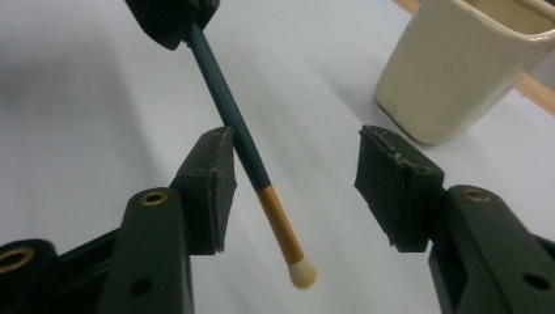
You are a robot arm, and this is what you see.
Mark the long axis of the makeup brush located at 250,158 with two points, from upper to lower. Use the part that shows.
191,25 and 308,287
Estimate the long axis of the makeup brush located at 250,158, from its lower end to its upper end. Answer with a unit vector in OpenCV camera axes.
x=-0.40, y=-0.91, z=-0.13
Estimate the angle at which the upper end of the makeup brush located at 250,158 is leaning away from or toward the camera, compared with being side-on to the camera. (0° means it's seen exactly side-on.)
7 degrees toward
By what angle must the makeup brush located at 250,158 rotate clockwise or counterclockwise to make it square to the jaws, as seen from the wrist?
Turn it 24 degrees clockwise
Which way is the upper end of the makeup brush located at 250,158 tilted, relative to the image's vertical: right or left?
Left
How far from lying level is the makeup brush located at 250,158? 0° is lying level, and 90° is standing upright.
35 degrees
